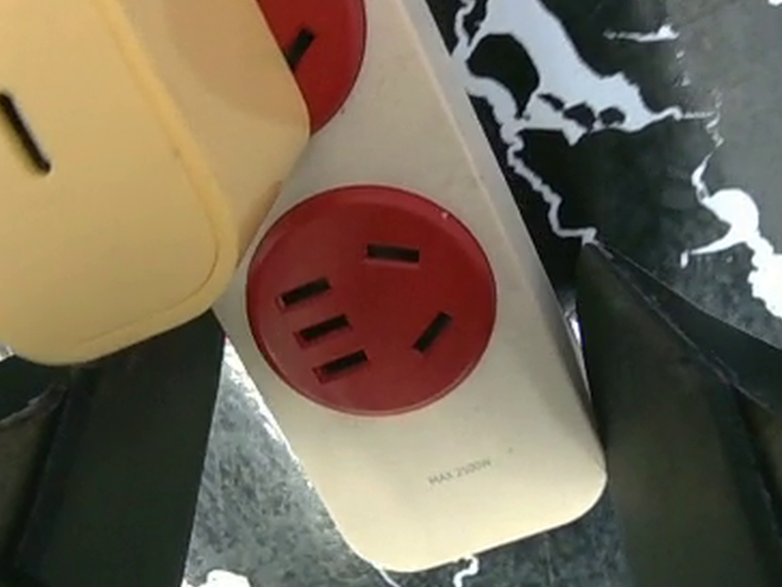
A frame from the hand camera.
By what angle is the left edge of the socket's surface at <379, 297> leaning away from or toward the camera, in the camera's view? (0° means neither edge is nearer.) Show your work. Normal (right, down, forward): [-0.05, 0.46, -0.89]
Result: 4 degrees away from the camera
